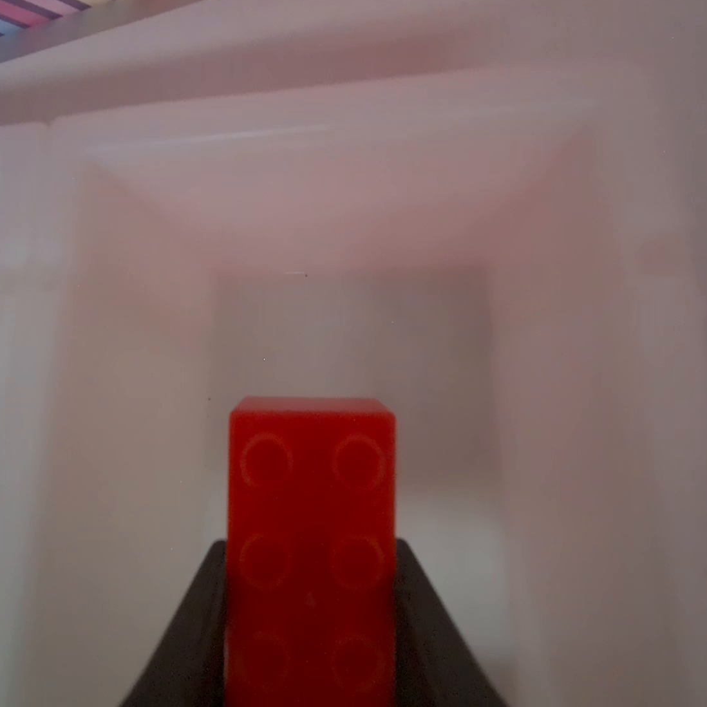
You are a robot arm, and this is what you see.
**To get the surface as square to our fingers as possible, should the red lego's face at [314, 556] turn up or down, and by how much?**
turn it down by 30°

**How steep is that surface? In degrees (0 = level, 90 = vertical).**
14°

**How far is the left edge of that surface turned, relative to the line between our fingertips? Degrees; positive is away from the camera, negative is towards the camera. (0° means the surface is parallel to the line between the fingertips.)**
2

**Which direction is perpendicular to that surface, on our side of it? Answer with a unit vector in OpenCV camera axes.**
x=0.10, y=0.02, z=-0.99

